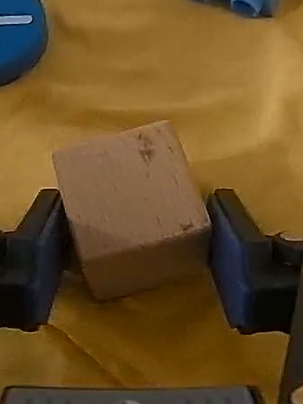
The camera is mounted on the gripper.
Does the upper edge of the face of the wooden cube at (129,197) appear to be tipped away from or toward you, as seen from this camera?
away

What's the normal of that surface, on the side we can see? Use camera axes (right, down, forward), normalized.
[0.01, -0.39, -0.92]

